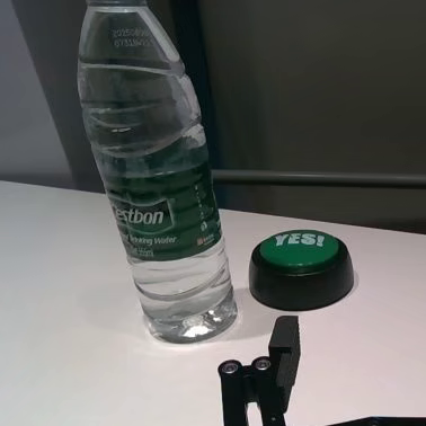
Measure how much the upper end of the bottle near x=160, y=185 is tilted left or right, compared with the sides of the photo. 13° left
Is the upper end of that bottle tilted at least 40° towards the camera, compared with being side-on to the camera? no
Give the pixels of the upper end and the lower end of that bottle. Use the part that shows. x=116, y=0 and x=197, y=340
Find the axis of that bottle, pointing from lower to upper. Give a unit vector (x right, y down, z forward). x=-0.15, y=-0.93, z=-0.33
